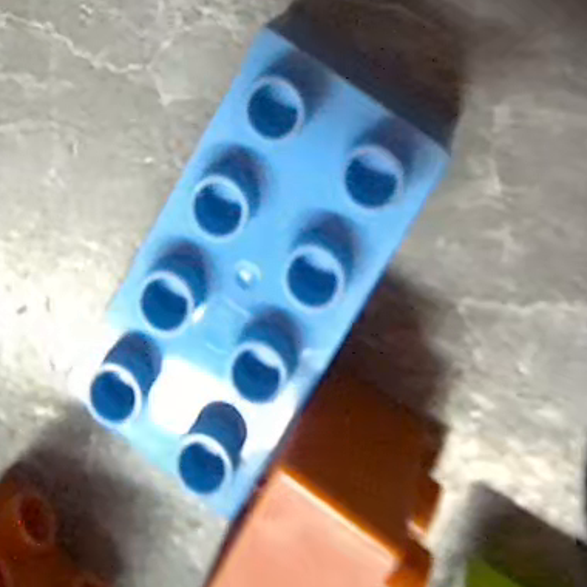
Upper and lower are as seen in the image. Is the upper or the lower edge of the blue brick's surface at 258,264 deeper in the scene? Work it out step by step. Normal (right, down, forward): x=-0.24, y=0.36, z=-0.90
Result: The lower edge
